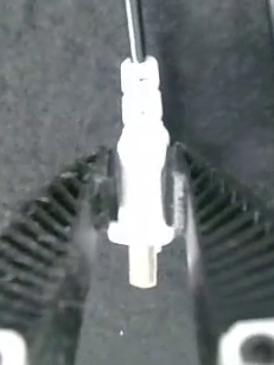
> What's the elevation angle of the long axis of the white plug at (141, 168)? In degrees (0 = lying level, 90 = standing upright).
24°
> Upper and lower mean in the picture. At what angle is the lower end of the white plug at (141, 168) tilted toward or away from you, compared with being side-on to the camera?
12° away from me
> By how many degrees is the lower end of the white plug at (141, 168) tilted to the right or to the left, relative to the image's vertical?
0°
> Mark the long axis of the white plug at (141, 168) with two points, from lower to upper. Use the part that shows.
(141, 287) and (141, 57)
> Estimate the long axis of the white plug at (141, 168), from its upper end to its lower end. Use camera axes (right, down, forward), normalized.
(0.00, 0.97, 0.23)
